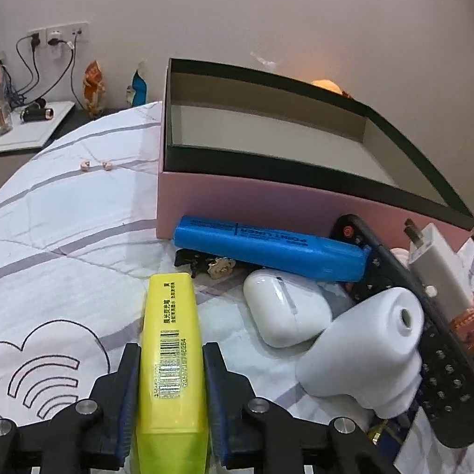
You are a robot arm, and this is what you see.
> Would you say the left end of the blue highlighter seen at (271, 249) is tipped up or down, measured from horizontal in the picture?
Up.
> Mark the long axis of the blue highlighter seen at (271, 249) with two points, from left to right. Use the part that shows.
(174, 229) and (366, 272)
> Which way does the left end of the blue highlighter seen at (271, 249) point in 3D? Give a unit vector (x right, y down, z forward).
(-0.98, -0.19, -0.05)
